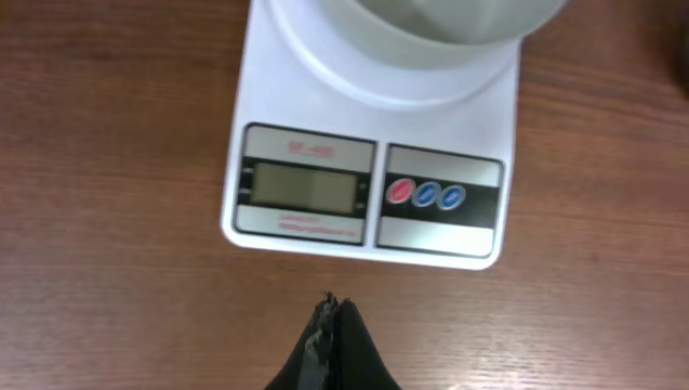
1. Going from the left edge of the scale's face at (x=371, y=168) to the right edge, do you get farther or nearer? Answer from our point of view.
Farther
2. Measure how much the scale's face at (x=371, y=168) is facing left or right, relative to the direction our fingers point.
Right by 10 degrees
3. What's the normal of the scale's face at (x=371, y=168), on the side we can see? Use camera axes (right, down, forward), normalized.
(0.16, 0.01, -0.99)
